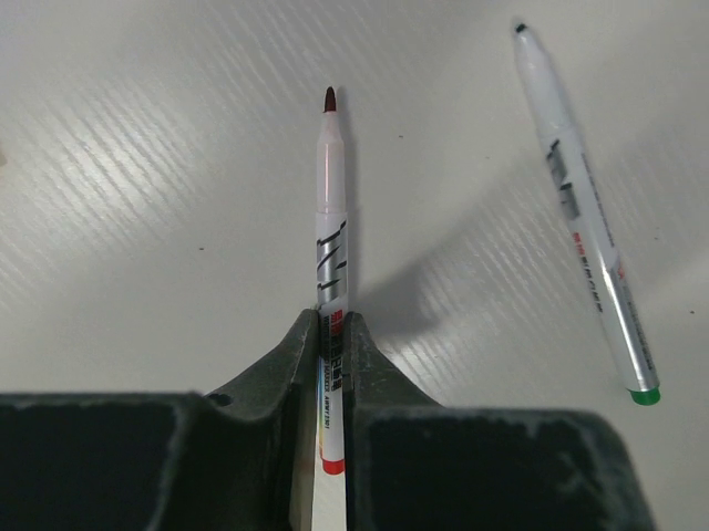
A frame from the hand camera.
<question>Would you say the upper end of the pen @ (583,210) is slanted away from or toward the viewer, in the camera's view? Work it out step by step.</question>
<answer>Ends: upper (520,23); lower (647,404)
Axis, lower to upper (right, down, forward): x=-0.43, y=-0.87, z=-0.24
Result: Toward.</answer>
